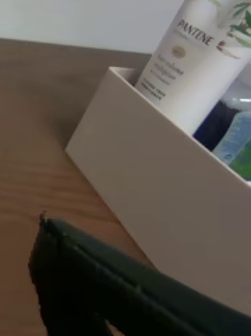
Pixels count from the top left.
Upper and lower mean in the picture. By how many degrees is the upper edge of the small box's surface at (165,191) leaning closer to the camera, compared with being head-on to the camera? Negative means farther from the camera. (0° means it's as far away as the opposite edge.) 3
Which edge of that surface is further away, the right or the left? The left edge.
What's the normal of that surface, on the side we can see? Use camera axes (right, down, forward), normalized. [-0.79, 0.01, -0.62]
